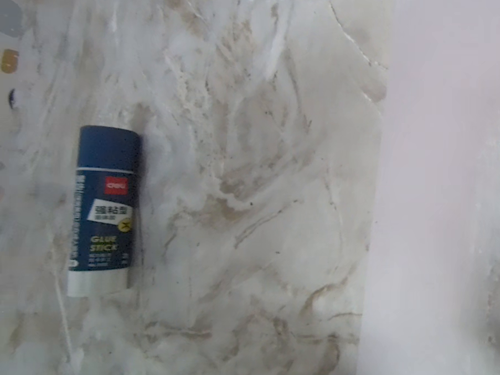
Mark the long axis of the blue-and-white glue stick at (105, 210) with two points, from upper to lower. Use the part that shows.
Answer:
(107, 126) and (103, 295)
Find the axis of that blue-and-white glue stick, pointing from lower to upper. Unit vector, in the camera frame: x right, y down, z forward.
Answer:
(0.02, -1.00, 0.05)
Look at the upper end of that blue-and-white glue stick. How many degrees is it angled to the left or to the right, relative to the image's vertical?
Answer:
to the right by 1 degree
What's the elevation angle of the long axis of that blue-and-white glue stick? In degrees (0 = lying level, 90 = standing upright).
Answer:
2 degrees
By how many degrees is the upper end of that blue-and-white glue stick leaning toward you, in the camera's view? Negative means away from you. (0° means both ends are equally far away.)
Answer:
0
